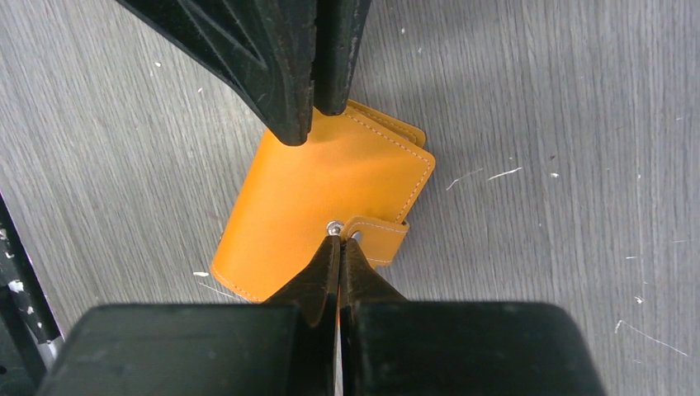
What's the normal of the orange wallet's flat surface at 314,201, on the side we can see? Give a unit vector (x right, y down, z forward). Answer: x=0.03, y=0.16, z=-0.99
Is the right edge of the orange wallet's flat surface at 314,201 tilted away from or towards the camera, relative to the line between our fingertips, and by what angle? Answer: 1° away
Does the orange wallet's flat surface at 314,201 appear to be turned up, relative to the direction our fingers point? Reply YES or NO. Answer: YES
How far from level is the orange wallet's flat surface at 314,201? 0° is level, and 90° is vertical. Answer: 4°
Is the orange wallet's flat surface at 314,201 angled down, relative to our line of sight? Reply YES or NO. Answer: YES
